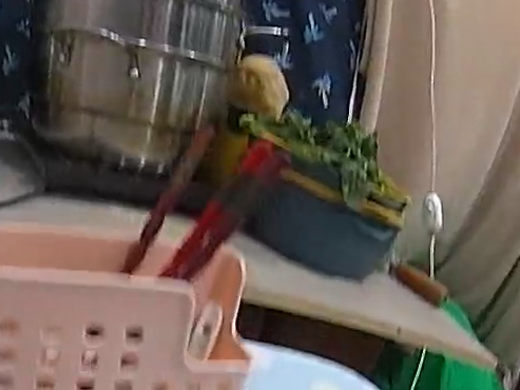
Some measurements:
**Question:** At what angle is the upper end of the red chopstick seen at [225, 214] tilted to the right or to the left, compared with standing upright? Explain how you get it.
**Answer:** Ends: upper [279, 145]; lower [170, 284]
Axis, lower to upper (right, down, forward): [0.63, -0.77, 0.10]
Up: [0.27, -0.95, -0.17]
Result: Right by 25°

